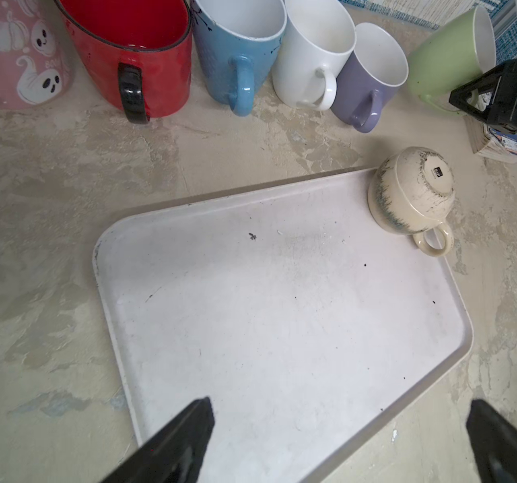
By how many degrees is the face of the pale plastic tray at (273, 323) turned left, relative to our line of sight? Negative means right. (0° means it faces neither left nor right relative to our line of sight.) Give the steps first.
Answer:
Normal (right, down, forward): x=0.19, y=-0.26, z=-0.95
Result: -14
